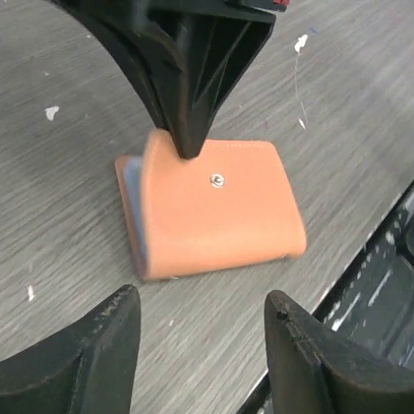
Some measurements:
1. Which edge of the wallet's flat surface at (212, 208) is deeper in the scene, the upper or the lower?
upper
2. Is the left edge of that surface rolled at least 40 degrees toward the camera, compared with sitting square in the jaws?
no
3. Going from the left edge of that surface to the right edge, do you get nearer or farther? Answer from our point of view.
farther
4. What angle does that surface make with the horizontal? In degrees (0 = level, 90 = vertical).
3 degrees
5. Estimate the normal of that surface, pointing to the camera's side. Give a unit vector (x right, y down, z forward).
[0.45, -0.39, -0.80]
